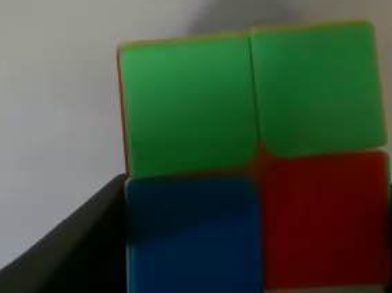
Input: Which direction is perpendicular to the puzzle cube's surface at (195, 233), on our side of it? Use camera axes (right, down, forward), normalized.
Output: (-0.10, 0.10, -0.99)
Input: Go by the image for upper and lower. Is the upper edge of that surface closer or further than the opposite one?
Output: closer
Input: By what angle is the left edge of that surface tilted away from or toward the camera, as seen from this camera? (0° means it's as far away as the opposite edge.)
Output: away from the camera by 5 degrees
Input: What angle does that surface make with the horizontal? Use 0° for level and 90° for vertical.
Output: 8 degrees
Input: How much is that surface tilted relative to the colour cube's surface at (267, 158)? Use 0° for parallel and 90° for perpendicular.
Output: 5 degrees
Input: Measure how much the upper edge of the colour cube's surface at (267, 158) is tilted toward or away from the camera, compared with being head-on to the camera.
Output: toward the camera by 2 degrees
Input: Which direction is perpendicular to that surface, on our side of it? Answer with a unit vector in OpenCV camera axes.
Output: (-0.11, 0.02, -0.99)
